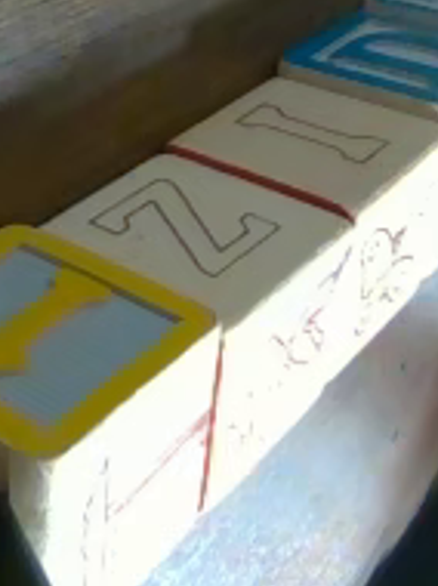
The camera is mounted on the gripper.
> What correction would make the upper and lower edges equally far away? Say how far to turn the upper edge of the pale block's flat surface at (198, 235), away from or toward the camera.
Turn it toward the camera by 57 degrees.
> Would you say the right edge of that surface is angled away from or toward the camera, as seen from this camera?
Away.
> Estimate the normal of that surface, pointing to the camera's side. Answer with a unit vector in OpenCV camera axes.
x=0.11, y=-0.80, z=-0.59
